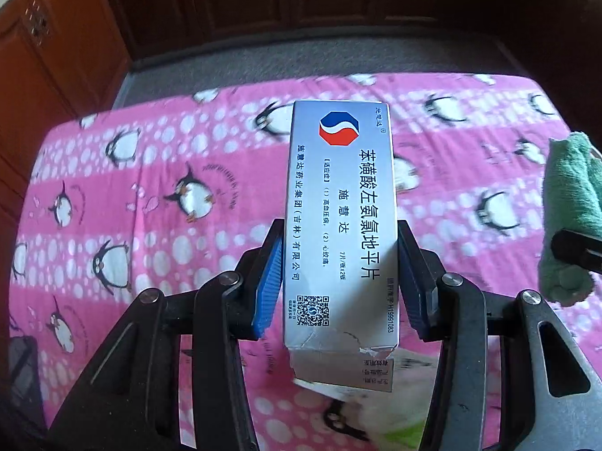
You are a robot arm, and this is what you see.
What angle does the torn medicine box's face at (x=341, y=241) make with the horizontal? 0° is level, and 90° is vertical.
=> 9 degrees
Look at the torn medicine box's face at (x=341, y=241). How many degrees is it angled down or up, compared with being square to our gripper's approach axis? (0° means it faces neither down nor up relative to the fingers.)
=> 38 degrees up
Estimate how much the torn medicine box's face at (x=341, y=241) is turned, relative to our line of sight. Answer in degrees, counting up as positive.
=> 6
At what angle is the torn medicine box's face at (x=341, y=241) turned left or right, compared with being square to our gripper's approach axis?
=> 3 degrees right
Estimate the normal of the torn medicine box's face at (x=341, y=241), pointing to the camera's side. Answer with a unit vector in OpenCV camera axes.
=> x=-0.08, y=-0.16, z=-0.98
